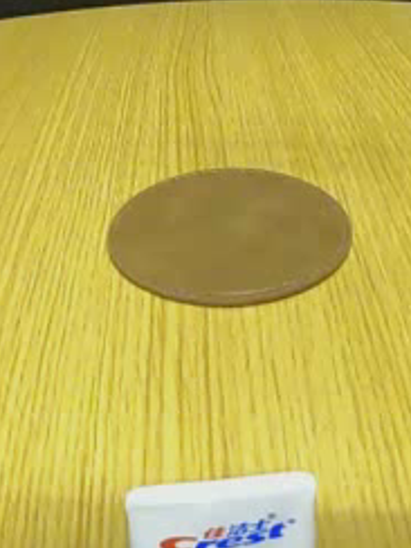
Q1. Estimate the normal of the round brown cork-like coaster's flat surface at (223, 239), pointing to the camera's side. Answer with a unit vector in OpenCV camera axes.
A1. [-0.05, -0.78, -0.62]

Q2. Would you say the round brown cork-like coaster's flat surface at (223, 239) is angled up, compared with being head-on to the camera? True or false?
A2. True.

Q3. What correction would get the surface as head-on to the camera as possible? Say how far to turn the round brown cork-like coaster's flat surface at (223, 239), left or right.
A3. Turn it right by 3°.

